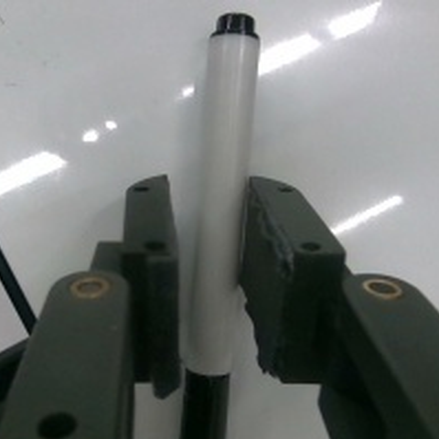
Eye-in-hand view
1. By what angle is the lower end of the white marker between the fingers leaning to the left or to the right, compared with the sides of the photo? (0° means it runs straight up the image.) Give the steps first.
Ends: lower (207, 374); upper (237, 14)
Result: left by 5°
